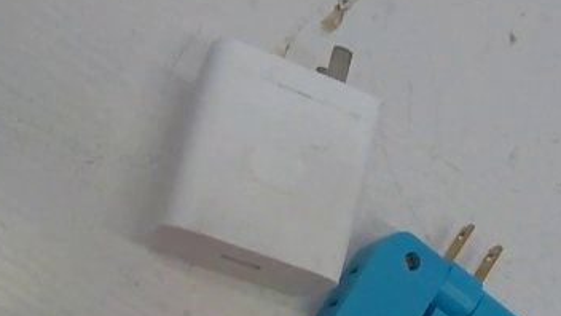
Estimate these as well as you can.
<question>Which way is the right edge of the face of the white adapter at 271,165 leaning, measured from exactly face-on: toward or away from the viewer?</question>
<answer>away</answer>
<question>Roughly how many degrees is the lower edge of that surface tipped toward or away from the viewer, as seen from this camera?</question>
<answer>20° toward</answer>
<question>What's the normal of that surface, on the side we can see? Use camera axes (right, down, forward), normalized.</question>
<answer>[0.34, -0.33, -0.88]</answer>
